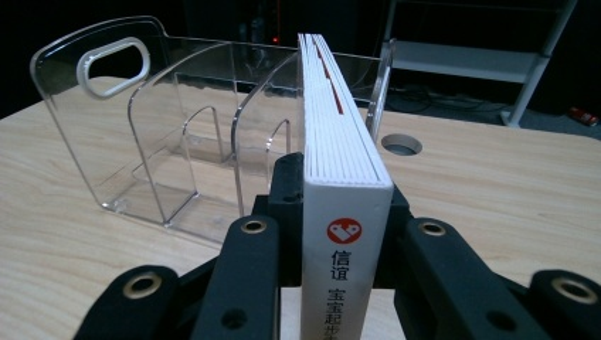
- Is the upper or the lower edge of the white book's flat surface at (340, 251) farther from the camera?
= Lower
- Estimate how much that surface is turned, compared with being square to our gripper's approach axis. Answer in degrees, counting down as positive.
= 10
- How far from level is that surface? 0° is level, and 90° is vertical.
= 80°
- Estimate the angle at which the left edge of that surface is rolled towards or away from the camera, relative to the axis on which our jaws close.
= Towards by 1°
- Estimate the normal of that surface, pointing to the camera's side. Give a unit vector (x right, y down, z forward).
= (0.02, 0.47, -0.88)
